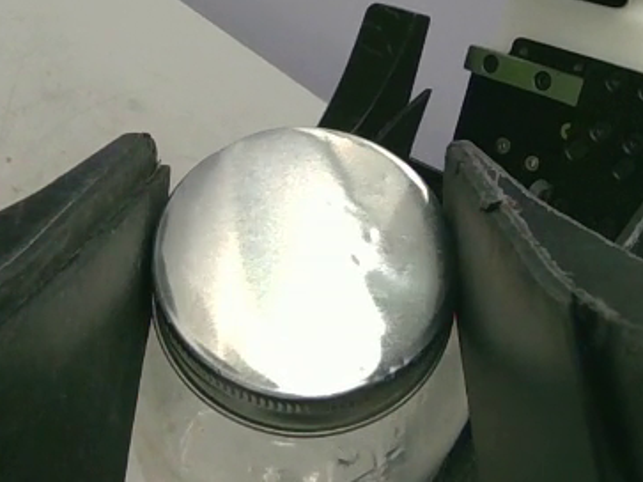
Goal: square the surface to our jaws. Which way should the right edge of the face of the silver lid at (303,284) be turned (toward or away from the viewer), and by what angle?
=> Turn it toward the viewer by 3°.
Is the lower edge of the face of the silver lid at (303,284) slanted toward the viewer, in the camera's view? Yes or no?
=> Yes.
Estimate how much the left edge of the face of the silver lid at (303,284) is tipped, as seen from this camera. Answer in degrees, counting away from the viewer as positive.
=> -1
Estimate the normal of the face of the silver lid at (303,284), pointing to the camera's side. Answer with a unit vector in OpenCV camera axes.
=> x=0.04, y=-0.49, z=-0.87
